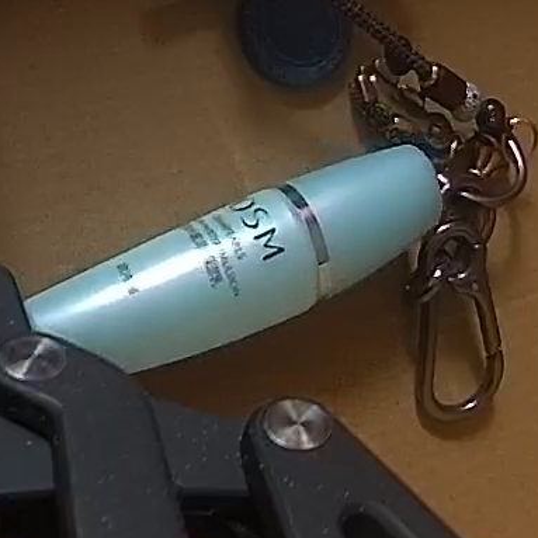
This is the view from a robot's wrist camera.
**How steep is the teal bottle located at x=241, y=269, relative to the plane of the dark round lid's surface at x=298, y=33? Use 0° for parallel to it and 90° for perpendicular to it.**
4°

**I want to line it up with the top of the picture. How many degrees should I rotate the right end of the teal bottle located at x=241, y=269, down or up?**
Turn it down by 23°

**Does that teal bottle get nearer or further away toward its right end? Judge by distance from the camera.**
Further away

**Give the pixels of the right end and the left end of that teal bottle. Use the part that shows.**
x=438, y=174 and x=36, y=347

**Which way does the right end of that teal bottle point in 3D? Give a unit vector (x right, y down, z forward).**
[0.88, -0.35, 0.32]

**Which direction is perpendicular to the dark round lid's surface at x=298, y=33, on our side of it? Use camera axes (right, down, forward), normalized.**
[0.26, -0.03, -0.96]

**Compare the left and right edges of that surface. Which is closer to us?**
Left

